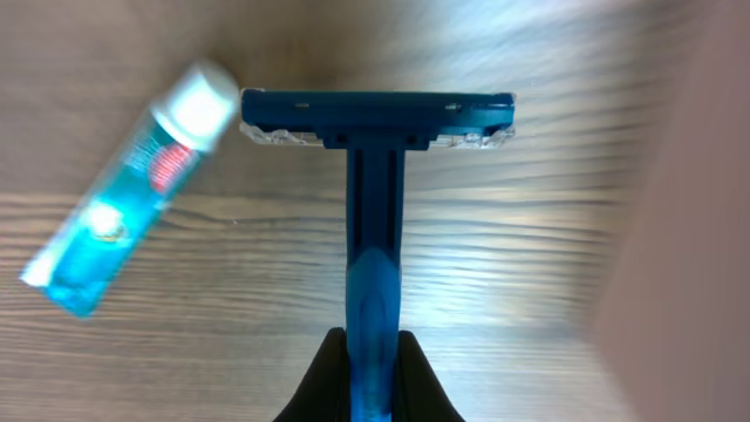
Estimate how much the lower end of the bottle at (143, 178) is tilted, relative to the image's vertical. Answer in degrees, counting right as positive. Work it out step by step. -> Ends: lower (47, 305); upper (225, 71)
Result: -37
